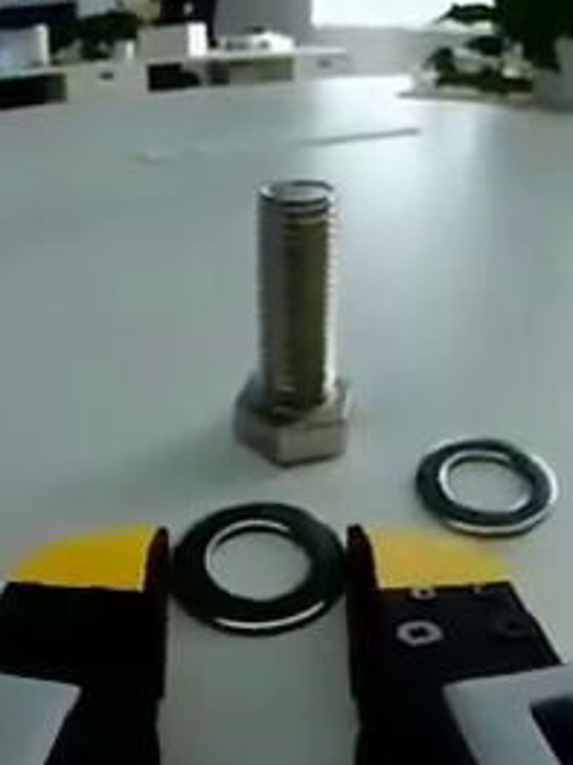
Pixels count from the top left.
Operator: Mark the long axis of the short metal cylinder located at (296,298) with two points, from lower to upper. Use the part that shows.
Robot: (297,414) and (294,181)
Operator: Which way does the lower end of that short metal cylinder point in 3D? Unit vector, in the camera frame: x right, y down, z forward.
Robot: [0.02, 0.86, 0.52]
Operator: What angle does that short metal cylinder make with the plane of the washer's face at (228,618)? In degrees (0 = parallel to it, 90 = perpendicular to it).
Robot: 84°
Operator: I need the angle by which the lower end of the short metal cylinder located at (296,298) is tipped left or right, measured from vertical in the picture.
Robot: 1° right
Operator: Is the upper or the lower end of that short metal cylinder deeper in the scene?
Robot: Lower
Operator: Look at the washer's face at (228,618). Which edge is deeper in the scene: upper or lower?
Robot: Upper
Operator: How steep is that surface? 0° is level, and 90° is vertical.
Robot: 4°
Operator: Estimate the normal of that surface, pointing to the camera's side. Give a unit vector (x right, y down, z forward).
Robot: [0.04, -0.81, -0.59]
